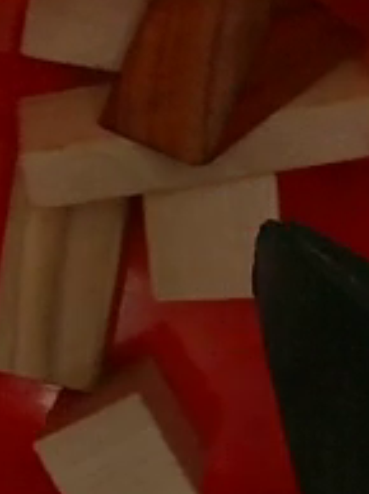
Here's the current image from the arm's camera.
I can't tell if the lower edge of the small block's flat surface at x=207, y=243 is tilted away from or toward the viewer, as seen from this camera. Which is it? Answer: away
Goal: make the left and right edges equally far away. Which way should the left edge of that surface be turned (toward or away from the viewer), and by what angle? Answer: turn it 7 degrees toward the viewer
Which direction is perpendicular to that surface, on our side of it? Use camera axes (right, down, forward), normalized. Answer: (-0.14, 0.30, -0.94)
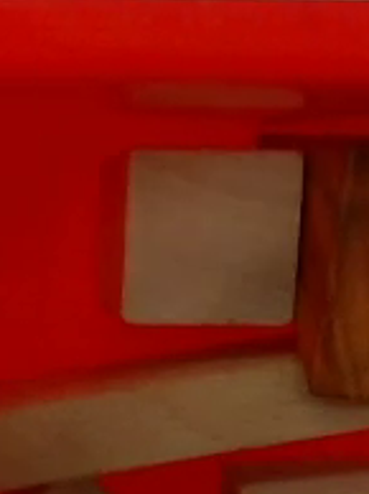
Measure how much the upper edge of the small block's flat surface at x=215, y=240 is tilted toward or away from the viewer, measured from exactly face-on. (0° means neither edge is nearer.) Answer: 4 degrees toward
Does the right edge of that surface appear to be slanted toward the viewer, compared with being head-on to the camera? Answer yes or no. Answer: no
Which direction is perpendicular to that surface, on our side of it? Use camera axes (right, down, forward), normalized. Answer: (0.18, 0.08, -0.98)
